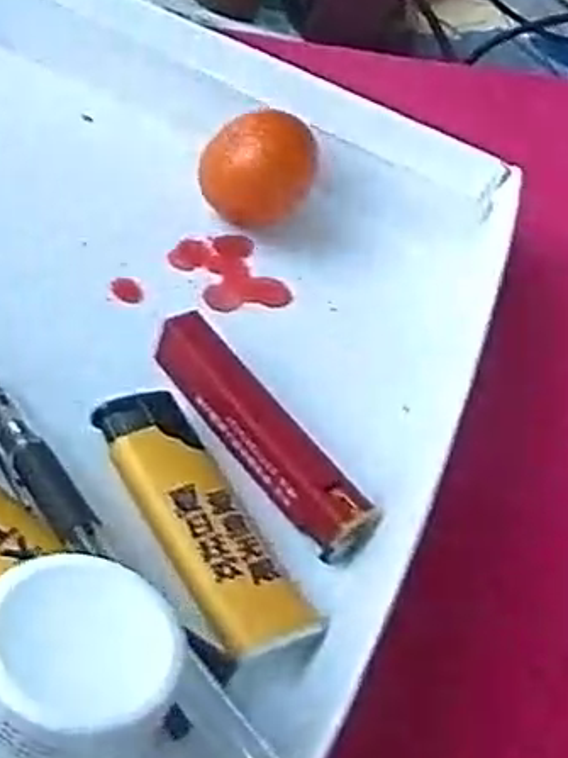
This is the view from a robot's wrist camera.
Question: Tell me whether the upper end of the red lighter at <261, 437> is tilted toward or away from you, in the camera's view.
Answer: Away.

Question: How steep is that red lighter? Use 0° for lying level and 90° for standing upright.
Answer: 0°.

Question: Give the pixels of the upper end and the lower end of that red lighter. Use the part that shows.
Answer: <165, 322> and <360, 549>

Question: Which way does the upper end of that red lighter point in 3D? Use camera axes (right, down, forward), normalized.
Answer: x=-0.60, y=-0.69, z=0.40

